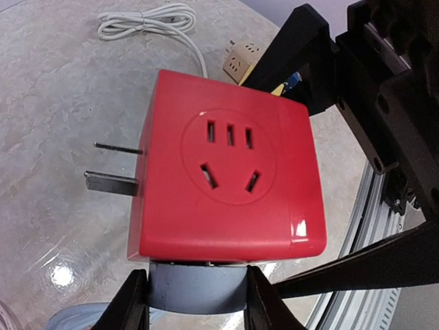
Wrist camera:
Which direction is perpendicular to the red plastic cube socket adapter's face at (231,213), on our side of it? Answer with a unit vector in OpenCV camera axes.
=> x=0.33, y=-0.36, z=-0.87
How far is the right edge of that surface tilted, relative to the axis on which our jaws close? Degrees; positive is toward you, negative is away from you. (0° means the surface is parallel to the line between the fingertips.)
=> -15
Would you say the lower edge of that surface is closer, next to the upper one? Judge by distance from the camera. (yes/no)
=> Yes.
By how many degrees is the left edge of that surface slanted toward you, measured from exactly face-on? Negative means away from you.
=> 23
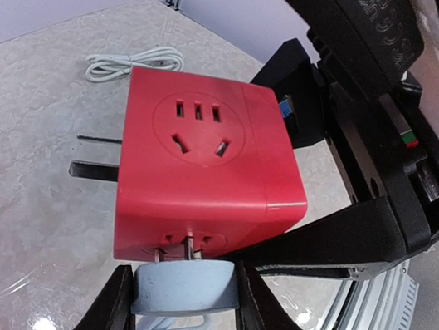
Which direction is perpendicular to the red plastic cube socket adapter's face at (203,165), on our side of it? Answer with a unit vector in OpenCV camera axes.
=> x=0.29, y=-0.54, z=-0.79
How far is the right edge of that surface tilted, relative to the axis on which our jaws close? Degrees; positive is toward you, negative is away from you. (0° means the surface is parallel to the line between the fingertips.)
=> -12
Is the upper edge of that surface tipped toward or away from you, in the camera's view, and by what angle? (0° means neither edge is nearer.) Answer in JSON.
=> {"direction": "away", "degrees": 33}
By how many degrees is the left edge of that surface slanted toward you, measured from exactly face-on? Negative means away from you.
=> 17
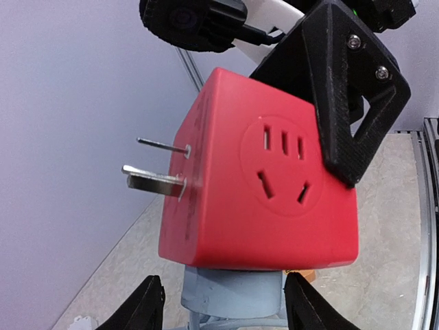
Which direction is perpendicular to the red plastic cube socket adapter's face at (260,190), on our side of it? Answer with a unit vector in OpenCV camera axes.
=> x=0.29, y=-0.25, z=-0.92
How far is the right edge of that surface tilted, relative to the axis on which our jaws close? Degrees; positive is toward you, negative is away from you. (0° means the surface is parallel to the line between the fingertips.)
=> -18
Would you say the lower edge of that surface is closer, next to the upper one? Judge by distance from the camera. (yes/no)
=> Yes.
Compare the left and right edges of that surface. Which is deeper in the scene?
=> The right edge.
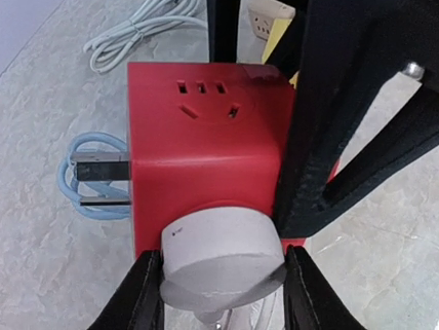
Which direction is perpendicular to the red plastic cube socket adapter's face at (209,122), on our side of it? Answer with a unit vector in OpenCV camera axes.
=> x=0.11, y=-0.69, z=-0.71
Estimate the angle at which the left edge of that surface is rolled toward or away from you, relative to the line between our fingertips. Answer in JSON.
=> {"direction": "toward", "degrees": 7}
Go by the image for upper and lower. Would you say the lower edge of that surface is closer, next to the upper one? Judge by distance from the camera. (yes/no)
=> Yes.
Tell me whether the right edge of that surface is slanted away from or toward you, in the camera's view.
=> Away.
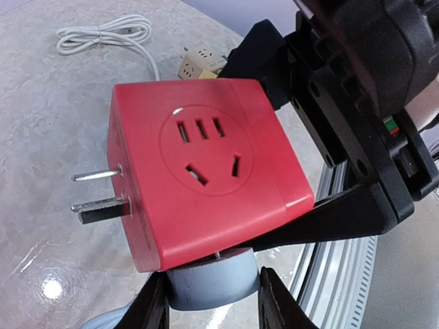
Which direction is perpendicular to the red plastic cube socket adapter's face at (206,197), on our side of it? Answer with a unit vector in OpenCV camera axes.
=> x=0.39, y=-0.39, z=-0.84
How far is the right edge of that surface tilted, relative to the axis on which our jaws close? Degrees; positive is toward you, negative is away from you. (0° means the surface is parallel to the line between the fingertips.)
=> -21
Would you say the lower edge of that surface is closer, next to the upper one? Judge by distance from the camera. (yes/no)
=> Yes.
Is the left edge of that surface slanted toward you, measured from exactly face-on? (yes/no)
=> Yes.
